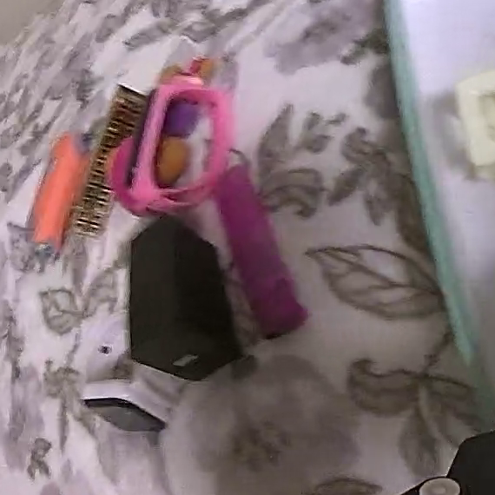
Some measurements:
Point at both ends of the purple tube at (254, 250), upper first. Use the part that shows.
(229, 166) and (286, 332)
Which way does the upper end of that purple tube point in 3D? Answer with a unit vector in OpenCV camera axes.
(-0.28, -0.75, 0.60)
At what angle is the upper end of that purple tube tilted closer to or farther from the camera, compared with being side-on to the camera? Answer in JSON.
{"direction": "farther", "degrees": 37}
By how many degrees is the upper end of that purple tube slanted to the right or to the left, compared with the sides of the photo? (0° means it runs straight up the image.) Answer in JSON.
{"direction": "left", "degrees": 19}
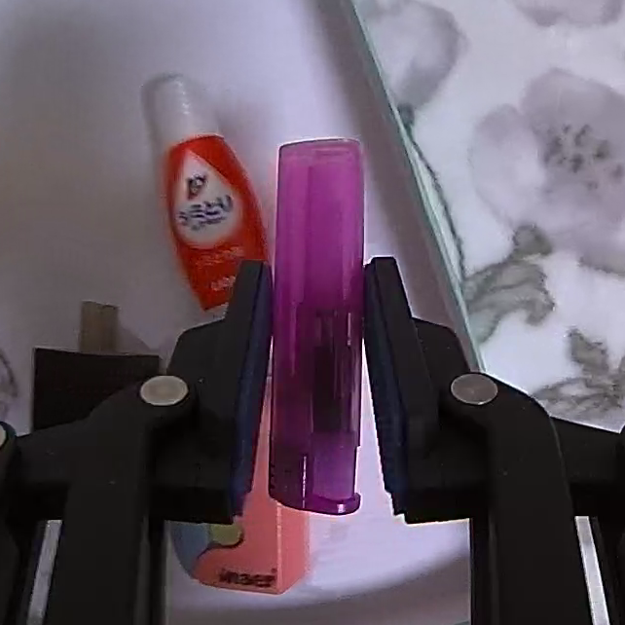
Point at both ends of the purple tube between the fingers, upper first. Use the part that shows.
(324, 138) and (307, 516)
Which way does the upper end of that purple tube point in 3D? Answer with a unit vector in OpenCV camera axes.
(0.04, -1.00, -0.03)
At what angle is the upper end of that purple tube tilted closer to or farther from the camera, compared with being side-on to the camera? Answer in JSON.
{"direction": "closer", "degrees": 4}
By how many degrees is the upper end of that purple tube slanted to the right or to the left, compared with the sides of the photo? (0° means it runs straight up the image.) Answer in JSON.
{"direction": "right", "degrees": 3}
